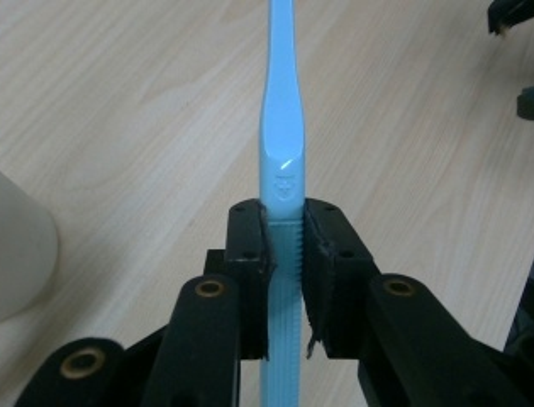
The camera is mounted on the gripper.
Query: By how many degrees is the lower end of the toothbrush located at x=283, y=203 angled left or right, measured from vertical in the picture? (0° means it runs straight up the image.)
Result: 0°
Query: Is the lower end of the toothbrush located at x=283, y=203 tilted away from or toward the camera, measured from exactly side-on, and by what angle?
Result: away by 7°
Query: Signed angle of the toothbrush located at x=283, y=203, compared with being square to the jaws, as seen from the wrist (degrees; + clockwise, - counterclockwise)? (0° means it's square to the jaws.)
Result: -1
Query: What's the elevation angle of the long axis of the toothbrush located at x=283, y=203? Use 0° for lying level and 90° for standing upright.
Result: 23°
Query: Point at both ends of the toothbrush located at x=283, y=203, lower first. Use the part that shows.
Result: x=285, y=406 and x=281, y=0
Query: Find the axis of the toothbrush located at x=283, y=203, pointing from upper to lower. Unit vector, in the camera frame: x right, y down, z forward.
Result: x=0.01, y=1.00, z=0.09
